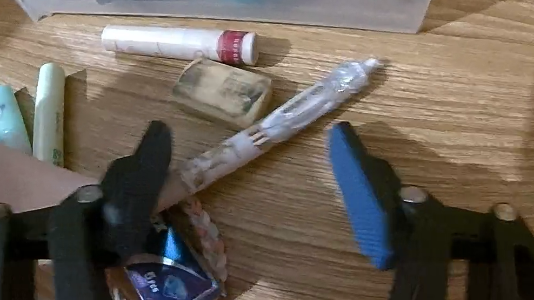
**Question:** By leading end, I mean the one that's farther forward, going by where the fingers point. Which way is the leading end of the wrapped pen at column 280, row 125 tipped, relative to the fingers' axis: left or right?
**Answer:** Right.

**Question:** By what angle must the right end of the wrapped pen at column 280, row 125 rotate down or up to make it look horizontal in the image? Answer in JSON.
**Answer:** {"turn": "down", "degrees": 33}

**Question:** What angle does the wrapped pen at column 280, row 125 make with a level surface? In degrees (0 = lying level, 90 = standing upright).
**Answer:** 3°.

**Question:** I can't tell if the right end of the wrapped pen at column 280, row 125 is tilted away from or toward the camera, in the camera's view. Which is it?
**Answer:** Away.

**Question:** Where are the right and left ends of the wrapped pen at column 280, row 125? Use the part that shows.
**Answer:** column 378, row 57 and column 178, row 187

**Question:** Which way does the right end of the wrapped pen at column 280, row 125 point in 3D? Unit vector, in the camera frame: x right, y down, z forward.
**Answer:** x=0.83, y=-0.54, z=0.14

